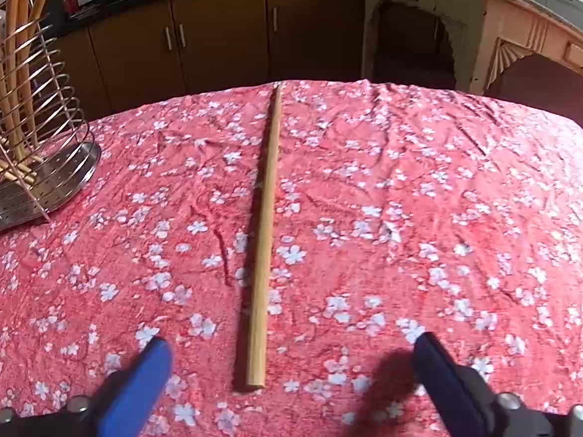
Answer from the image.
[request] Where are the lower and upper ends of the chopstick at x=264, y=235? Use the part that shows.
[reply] x=255, y=386 and x=279, y=85
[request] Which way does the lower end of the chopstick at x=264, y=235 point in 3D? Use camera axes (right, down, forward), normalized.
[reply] (-0.01, 0.72, -0.69)
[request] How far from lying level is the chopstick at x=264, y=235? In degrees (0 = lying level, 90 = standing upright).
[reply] 0 degrees
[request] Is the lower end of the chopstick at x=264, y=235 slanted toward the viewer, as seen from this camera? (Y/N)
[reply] Y
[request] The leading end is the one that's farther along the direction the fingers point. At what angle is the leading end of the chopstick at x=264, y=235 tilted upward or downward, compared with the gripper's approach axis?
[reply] up by 39 degrees
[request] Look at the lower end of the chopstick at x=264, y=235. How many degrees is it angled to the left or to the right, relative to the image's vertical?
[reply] left by 5 degrees
